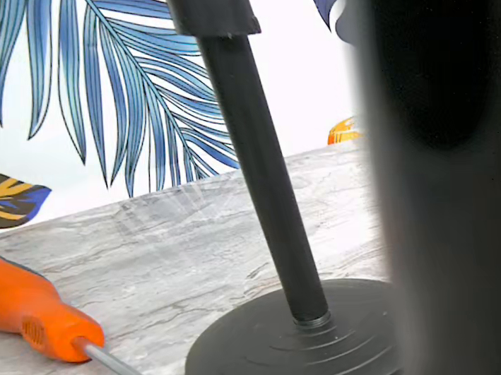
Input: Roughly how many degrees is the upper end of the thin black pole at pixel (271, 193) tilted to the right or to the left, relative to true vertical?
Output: 0°
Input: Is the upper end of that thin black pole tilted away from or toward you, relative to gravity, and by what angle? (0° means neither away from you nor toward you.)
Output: toward by 4°
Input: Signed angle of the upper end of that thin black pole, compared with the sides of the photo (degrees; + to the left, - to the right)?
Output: 18
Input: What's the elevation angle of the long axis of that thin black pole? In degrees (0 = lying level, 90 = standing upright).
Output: 86°
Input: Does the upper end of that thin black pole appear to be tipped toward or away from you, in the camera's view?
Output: toward
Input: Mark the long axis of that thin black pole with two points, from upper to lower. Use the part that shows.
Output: (220, 35) and (313, 322)
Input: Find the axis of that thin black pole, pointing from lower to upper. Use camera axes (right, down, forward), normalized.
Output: x=-0.23, y=-0.91, z=-0.34
